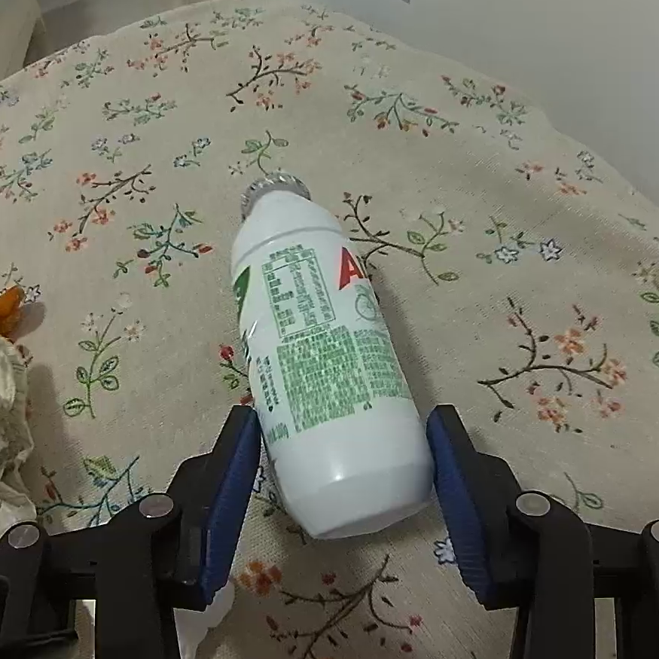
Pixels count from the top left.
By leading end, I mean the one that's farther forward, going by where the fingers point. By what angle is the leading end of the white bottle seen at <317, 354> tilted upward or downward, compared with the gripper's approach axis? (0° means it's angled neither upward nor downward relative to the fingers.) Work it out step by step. Ends: upper <266, 173>; lower <372, 533>
Axis, lower to upper (right, down, forward): (-0.26, -0.83, 0.50)
Fingers: (0.03, -0.32, 0.95)
Result: upward by 41 degrees
